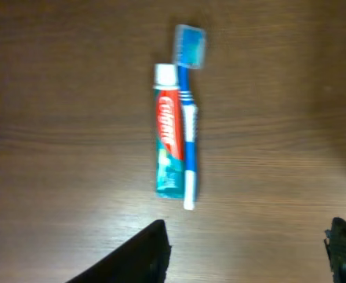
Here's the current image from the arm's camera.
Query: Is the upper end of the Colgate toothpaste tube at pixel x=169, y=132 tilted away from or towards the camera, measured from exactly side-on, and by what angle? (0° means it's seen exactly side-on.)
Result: Towards by 20°.
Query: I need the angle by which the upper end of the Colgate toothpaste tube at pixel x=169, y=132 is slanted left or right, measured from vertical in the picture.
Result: Left by 3°.
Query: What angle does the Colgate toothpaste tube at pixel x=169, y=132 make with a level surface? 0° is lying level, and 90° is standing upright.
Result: 3°.
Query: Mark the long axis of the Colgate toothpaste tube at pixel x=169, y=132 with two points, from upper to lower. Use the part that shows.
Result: x=166, y=64 and x=173, y=199
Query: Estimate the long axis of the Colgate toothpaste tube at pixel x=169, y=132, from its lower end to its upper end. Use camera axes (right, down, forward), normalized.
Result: x=-0.04, y=-0.94, z=-0.35
